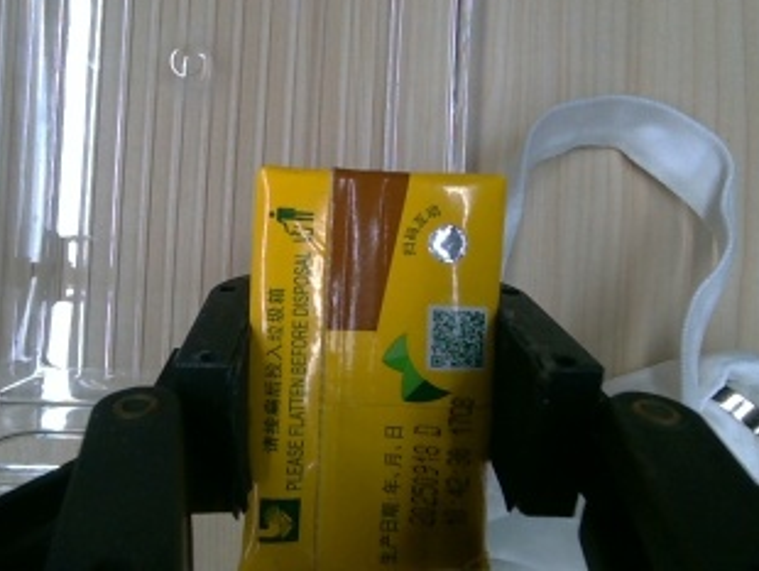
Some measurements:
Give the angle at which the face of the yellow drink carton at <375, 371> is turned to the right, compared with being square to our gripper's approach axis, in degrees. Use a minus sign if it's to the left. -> 1
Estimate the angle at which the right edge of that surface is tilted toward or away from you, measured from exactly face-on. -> 8° away
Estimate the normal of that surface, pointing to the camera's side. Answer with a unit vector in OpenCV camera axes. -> [0.14, -0.04, -0.99]
